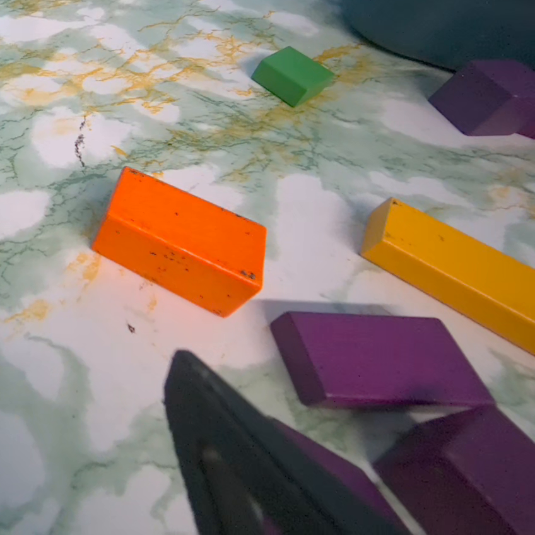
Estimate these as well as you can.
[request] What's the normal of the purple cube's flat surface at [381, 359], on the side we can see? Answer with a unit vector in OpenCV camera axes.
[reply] (0.51, -0.48, -0.71)
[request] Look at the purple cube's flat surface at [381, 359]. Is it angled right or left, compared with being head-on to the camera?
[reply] Right
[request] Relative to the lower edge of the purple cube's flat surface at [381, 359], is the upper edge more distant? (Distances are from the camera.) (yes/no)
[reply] Yes
